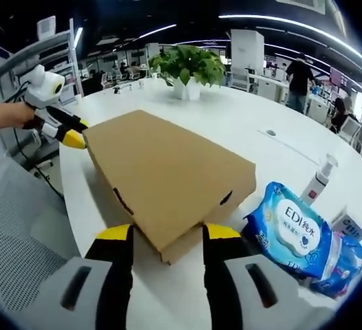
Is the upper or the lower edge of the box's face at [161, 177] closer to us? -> lower
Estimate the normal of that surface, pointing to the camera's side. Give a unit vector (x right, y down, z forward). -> (0.01, -0.75, -0.66)
